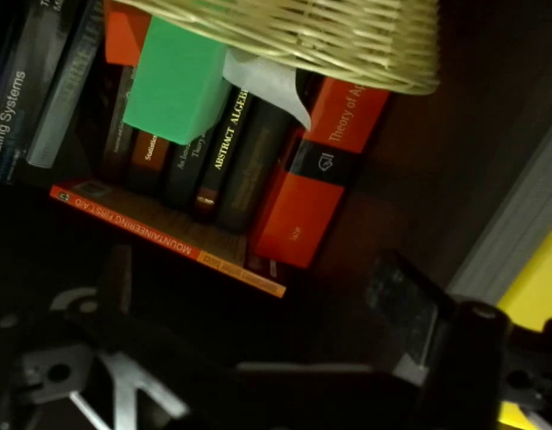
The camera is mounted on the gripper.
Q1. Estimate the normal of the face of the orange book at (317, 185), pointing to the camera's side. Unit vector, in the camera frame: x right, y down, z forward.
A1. (0.12, 0.38, -0.92)

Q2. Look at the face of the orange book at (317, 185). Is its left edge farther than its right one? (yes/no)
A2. no

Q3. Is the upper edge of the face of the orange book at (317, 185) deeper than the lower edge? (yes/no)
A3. no

